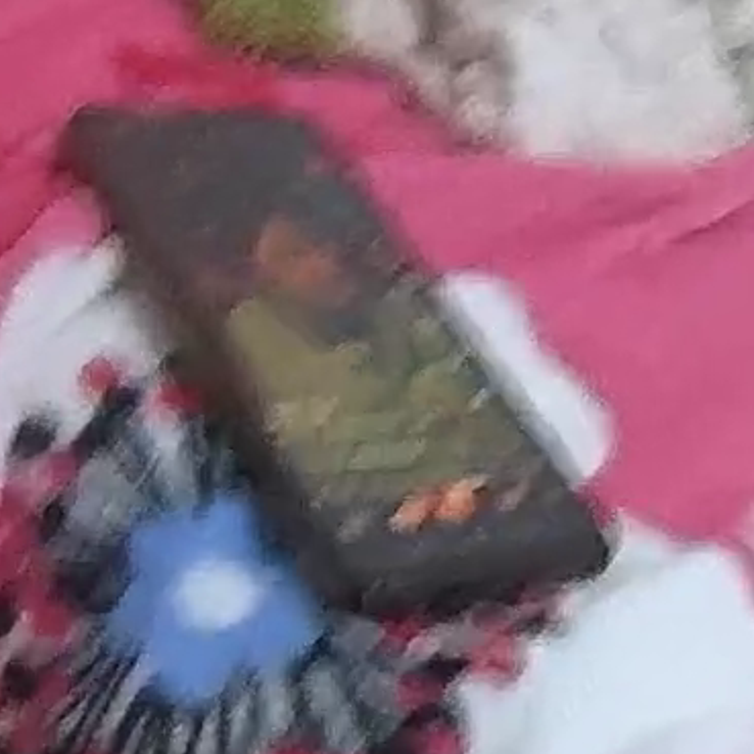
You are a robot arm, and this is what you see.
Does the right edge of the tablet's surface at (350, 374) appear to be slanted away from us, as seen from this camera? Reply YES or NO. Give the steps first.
Normal (right, down, forward): x=0.41, y=-0.72, z=-0.56
Result: YES

